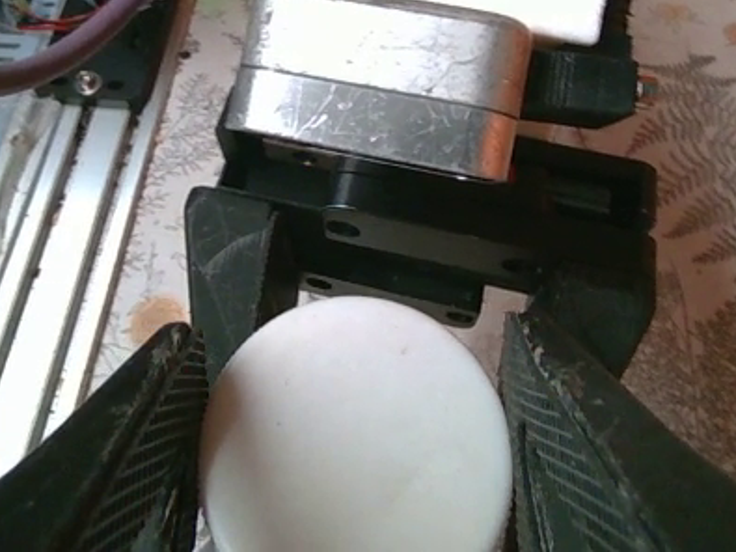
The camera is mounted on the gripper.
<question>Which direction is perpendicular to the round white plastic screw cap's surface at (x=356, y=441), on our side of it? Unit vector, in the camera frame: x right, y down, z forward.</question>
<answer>[0.00, -0.22, -0.98]</answer>
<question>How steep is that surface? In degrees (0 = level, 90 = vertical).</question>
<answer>6°.</answer>
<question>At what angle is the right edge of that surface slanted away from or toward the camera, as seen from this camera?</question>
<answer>1° toward.</answer>
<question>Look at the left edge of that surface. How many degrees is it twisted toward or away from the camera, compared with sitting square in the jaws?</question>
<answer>1° away.</answer>
